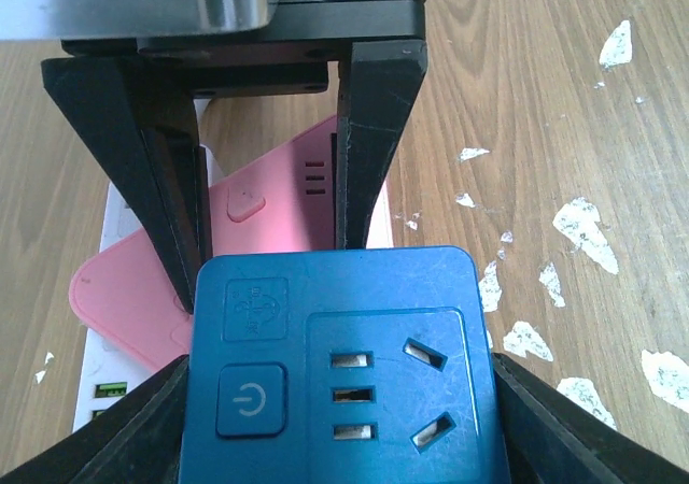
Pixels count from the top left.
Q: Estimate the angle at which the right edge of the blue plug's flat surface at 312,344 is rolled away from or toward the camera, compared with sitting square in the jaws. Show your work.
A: Normal (right, down, forward): [-0.01, -0.37, -0.93]
Line between the fingertips: [1.00, -0.01, 0.00]
Result: 0°
